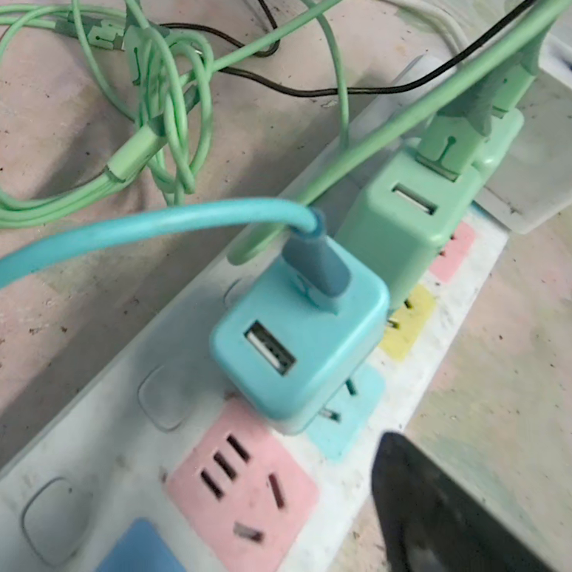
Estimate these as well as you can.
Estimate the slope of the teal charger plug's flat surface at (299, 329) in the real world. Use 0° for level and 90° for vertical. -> 23°
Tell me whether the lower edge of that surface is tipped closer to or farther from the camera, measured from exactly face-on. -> closer
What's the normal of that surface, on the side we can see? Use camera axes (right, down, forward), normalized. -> (0.03, -0.34, -0.94)
